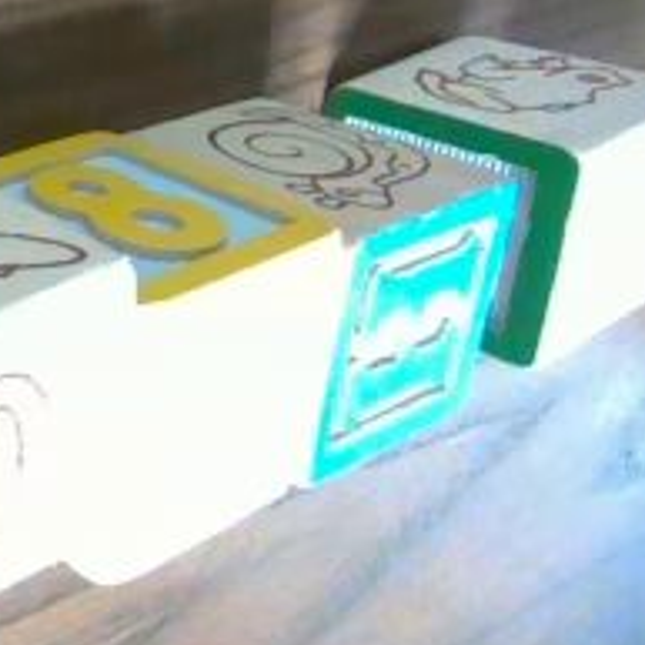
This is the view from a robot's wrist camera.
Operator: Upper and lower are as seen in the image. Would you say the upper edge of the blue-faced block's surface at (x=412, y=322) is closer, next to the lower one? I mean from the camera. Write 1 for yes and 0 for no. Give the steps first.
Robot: Normal (right, down, forward): x=0.81, y=0.42, z=-0.41
Result: 1
